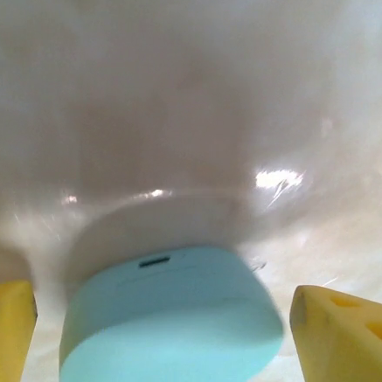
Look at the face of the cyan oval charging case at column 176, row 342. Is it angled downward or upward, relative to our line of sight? Down.
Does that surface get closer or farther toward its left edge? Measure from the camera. Closer.
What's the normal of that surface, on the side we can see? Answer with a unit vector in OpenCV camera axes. (0.20, 0.45, -0.87)
